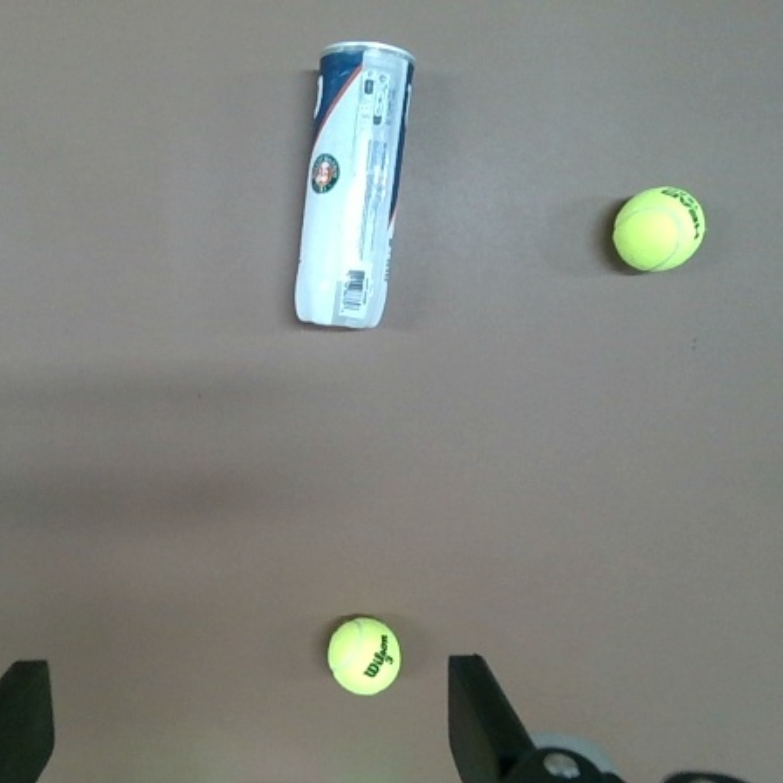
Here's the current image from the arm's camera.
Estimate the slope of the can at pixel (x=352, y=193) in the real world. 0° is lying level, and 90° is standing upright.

1 deg

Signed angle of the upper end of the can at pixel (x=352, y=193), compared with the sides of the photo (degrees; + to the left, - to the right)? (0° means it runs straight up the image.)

-8

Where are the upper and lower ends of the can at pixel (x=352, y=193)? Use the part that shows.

(x=372, y=42) and (x=334, y=326)

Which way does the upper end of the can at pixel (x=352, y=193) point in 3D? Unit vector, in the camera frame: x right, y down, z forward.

x=0.15, y=-0.98, z=-0.13

